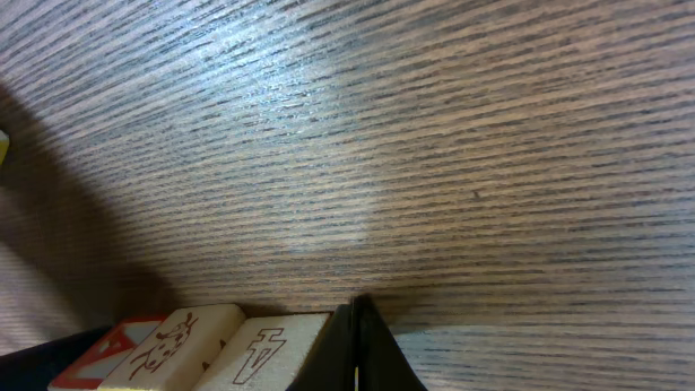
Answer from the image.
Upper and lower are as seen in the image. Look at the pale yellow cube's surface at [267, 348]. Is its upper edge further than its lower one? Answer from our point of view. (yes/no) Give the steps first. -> Normal (right, down, forward): (-0.33, -0.91, -0.25)
Result: yes
